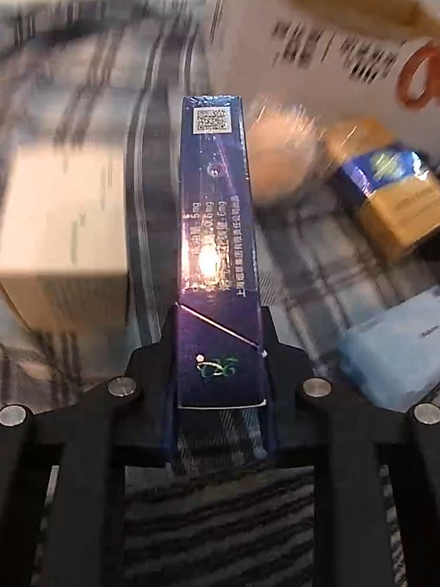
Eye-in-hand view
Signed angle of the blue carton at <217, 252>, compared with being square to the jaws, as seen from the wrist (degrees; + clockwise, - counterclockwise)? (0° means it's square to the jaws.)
-3
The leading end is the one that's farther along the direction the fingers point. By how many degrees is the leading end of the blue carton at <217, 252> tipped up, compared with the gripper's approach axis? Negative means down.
50
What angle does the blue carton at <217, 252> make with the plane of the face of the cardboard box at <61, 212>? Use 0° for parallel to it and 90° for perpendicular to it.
10°
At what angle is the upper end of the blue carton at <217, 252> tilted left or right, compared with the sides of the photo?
left by 2°
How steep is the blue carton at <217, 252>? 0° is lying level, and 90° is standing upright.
12°
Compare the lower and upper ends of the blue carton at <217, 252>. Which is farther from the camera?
the upper end
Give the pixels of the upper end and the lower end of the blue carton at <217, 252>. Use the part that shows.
<211, 96> and <223, 409>
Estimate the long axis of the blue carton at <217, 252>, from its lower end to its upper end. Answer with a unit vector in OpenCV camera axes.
(-0.04, -0.97, 0.23)
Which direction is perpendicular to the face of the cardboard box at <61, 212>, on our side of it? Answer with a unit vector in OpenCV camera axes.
(0.25, -0.40, -0.88)
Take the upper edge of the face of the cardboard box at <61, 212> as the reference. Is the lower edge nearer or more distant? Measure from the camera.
nearer
